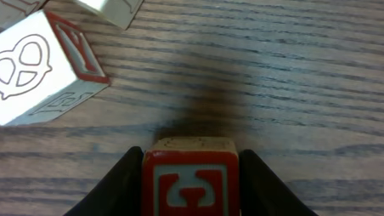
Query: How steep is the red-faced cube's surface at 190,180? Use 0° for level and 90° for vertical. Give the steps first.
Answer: Normal (right, down, forward): (-0.04, 0.16, -0.99)
Up: (-0.09, 0.03, -1.00)
Result: 8 degrees
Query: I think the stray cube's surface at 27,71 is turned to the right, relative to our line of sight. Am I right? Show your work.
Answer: Normal (right, down, forward): (-0.09, 0.04, -1.00)
Result: No
